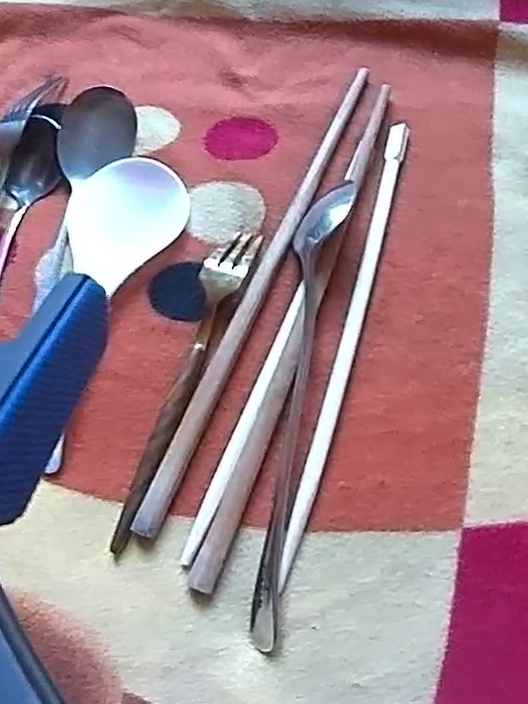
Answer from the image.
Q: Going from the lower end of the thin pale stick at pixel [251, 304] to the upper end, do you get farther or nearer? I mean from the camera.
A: farther
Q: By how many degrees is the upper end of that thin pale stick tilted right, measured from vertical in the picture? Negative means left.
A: 26
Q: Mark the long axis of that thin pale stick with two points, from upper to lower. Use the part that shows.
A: [364, 68] and [138, 535]
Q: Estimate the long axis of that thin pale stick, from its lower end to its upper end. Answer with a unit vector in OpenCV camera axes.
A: (0.39, -0.87, 0.29)
